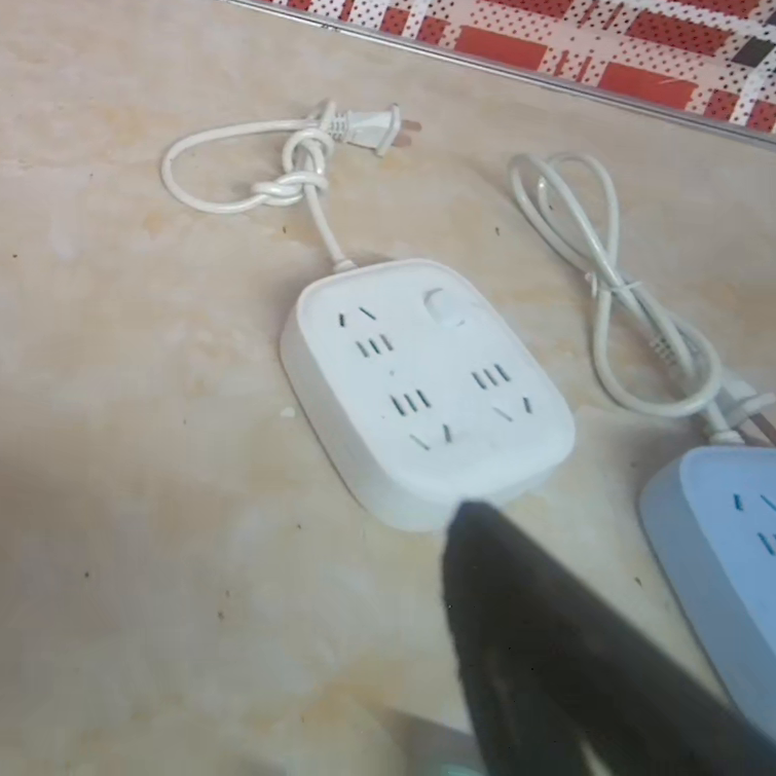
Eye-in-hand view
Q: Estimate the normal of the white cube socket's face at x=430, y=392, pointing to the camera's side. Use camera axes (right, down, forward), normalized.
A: x=0.39, y=-0.52, z=-0.76
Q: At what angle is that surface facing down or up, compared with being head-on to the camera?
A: Up by 35°
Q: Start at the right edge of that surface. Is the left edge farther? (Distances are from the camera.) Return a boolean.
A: False
